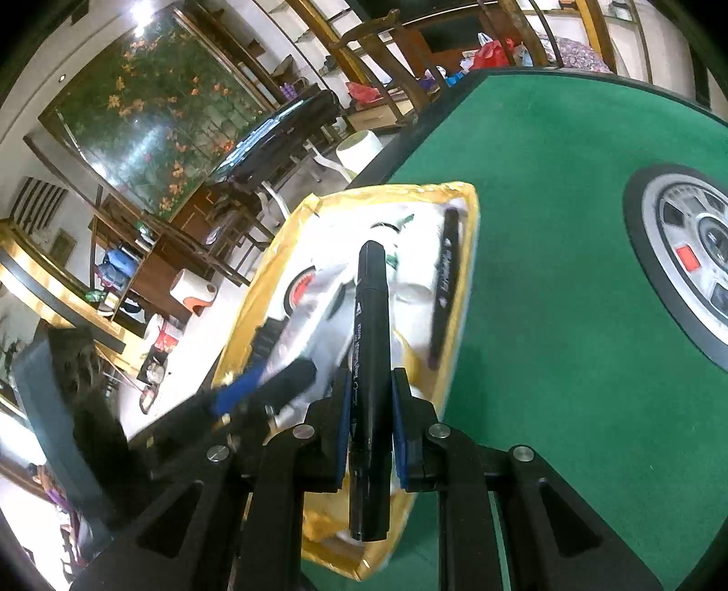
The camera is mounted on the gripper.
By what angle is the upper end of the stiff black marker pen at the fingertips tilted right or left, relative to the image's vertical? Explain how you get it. Ends: upper (373,240); lower (370,543)
Result: 1° right
